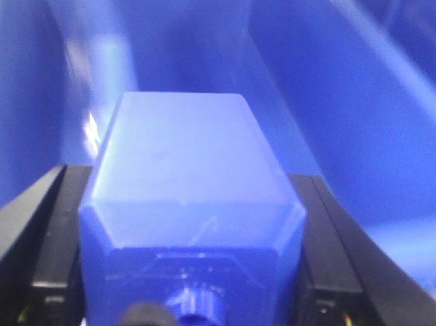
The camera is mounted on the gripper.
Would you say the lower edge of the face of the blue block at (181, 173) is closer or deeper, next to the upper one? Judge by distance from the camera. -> Closer.
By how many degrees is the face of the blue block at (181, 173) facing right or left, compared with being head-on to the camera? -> Right by 4 degrees.
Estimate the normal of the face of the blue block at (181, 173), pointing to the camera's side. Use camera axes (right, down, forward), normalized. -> (0.07, -0.87, -0.49)
